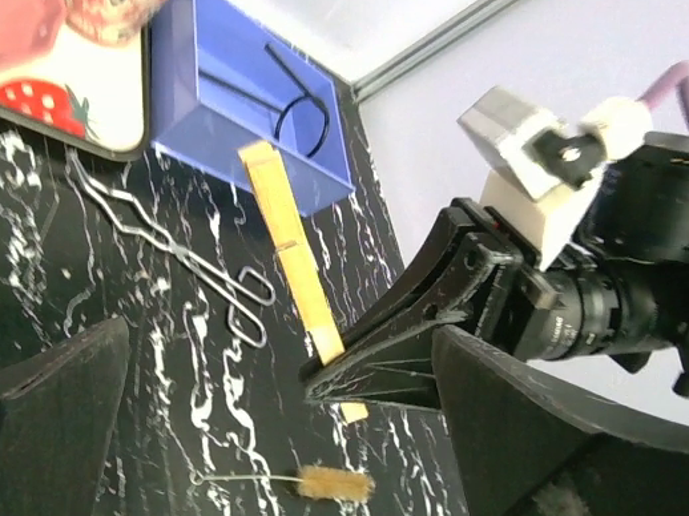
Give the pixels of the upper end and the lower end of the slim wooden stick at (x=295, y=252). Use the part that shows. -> (x=258, y=142) and (x=331, y=362)
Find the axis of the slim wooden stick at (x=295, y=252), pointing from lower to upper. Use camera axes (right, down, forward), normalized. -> x=-0.21, y=-0.79, z=-0.58
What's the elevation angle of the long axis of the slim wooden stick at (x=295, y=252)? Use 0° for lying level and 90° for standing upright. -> 24°
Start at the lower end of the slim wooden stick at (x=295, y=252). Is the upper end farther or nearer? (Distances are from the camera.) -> Nearer
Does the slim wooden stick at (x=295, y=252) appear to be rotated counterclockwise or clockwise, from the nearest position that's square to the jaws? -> CCW
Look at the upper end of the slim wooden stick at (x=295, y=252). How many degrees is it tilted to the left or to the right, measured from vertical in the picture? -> Left by 18°
